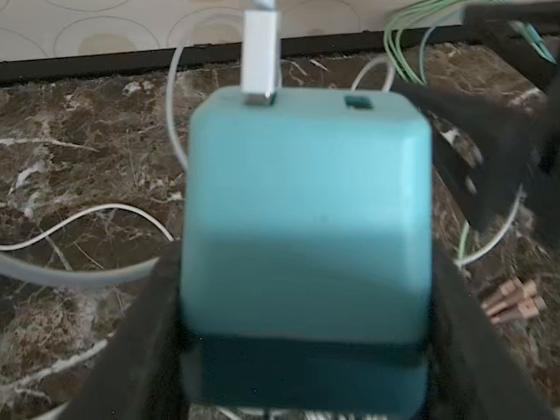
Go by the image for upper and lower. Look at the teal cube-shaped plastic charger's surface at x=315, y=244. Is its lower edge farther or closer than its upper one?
Farther.
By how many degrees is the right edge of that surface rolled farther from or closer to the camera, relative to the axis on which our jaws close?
Closer to the camera by 2 degrees.
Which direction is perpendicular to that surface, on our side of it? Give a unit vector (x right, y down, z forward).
(-0.06, 0.35, -0.94)
